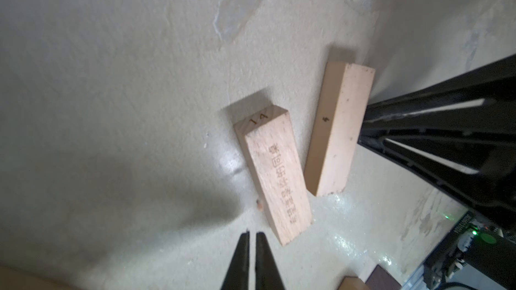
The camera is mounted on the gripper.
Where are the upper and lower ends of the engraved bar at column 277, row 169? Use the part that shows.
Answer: column 260, row 108 and column 296, row 242
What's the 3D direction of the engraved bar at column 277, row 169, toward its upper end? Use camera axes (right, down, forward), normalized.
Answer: x=-0.26, y=-0.83, z=-0.50
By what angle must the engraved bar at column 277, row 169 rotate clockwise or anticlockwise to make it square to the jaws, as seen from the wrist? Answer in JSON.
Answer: {"turn": "clockwise", "degrees": 16}
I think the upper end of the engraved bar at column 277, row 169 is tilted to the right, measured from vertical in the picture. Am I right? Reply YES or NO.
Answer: NO
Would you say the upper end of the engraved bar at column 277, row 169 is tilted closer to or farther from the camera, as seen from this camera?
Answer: closer
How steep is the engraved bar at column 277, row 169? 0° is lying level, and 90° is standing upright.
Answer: 0°
